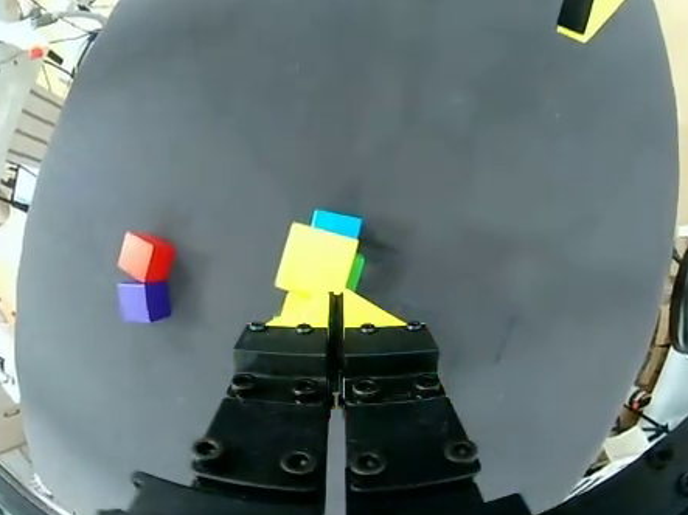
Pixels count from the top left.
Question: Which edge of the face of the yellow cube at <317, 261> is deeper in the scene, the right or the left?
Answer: Left

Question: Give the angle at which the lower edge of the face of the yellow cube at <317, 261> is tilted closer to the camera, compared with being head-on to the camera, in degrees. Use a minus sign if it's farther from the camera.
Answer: -3

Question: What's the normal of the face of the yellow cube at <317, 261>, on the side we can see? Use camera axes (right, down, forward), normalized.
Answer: x=-0.09, y=0.04, z=-1.00

